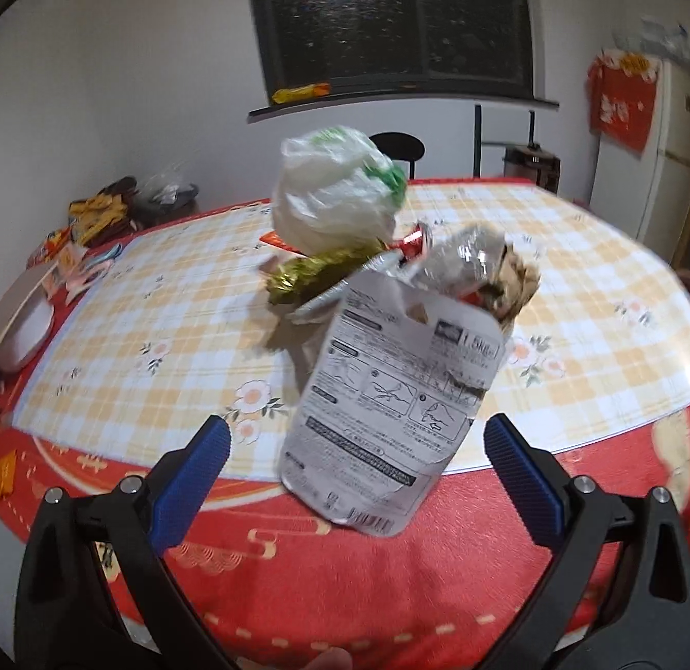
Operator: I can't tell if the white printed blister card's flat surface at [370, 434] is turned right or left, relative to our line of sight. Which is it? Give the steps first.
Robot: Normal (right, down, forward): x=-0.43, y=-0.12, z=-0.90
Result: left
